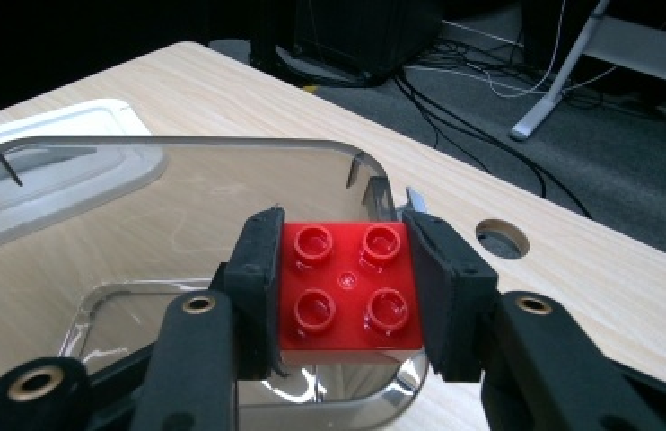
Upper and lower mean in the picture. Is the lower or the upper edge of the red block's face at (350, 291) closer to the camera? Lower.
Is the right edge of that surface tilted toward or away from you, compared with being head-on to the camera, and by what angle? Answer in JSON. {"direction": "away", "degrees": 5}
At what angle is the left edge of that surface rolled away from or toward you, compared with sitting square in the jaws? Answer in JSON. {"direction": "away", "degrees": 1}
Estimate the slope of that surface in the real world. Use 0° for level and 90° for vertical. 18°.
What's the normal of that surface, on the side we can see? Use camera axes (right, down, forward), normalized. (0.04, -0.44, -0.90)
